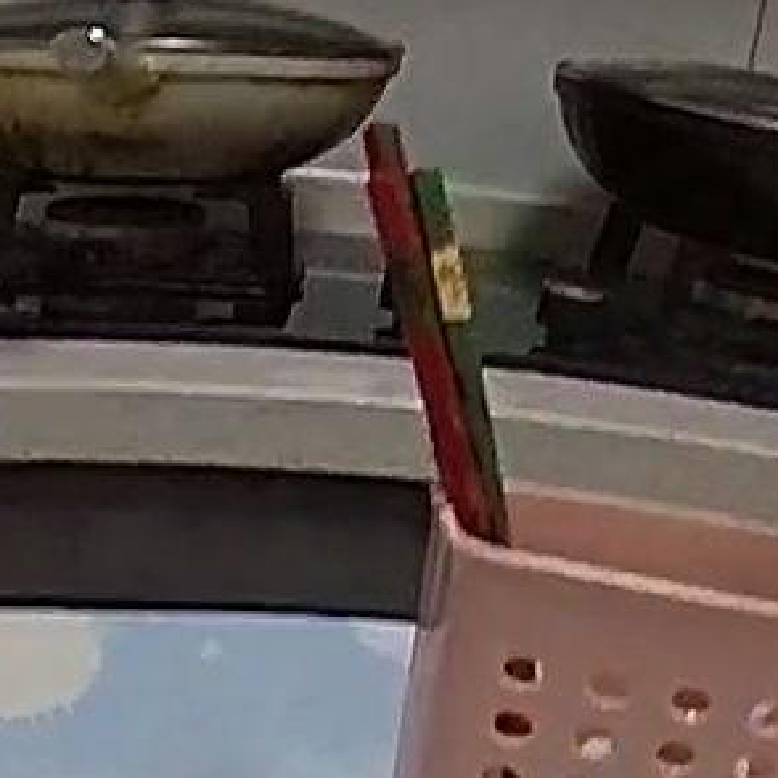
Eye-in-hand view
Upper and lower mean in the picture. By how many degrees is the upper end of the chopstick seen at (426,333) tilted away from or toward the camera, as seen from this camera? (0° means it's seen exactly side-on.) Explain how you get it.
Ends: upper (371,125); lower (478,545)
Axis, lower to upper (right, down, forward): (-0.24, -0.96, -0.14)
Result: 6 deg toward the camera
